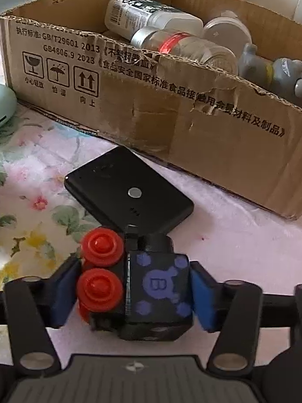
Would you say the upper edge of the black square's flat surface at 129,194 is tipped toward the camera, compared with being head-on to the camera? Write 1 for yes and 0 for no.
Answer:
0
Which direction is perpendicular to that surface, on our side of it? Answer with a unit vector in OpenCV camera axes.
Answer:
(0.15, -0.62, -0.77)
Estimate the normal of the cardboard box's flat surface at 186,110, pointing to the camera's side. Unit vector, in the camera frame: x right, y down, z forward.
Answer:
(-0.44, 0.64, -0.63)
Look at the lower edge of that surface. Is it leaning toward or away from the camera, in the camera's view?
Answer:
Away
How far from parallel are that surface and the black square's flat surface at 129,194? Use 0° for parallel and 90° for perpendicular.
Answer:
89 degrees
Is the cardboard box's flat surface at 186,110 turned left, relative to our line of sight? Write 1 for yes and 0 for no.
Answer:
1
